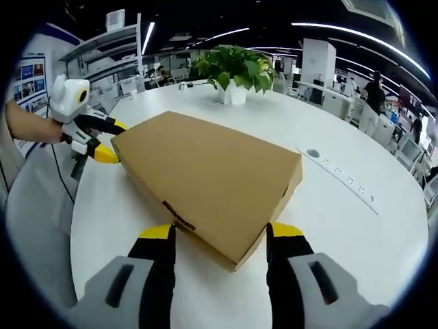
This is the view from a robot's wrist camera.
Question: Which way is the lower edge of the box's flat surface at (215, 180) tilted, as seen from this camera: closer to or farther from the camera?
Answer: closer

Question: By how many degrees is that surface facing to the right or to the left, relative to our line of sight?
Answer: 4 degrees left

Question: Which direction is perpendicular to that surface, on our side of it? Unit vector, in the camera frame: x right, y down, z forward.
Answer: [-0.03, -0.76, -0.64]

